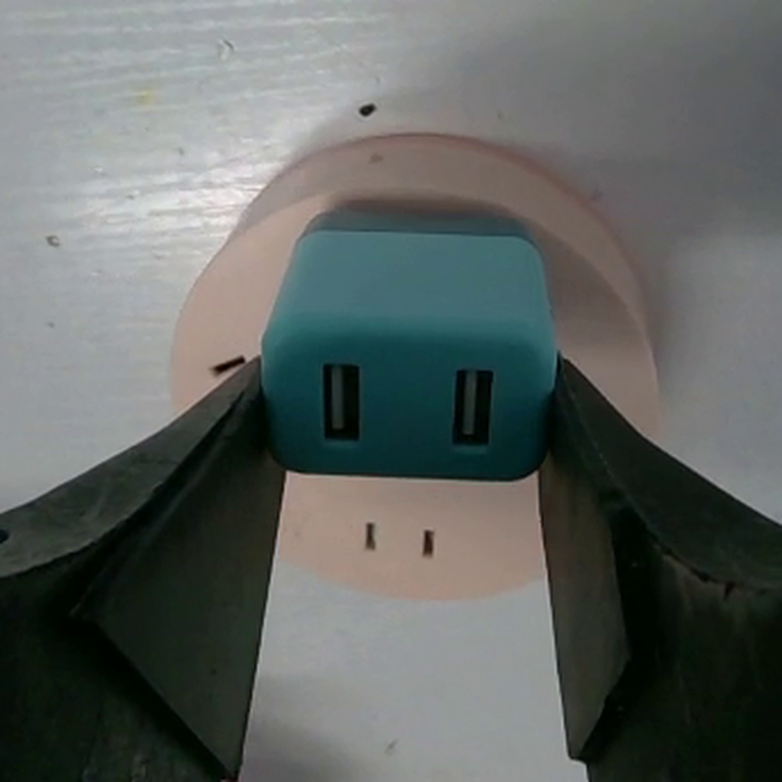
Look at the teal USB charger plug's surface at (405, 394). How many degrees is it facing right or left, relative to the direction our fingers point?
0 degrees
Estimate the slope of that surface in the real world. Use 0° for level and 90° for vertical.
8 degrees
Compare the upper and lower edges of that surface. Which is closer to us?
upper
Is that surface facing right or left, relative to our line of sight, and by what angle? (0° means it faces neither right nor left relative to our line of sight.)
3 degrees left
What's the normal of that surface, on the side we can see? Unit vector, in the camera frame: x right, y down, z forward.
(-0.06, 0.45, -0.89)
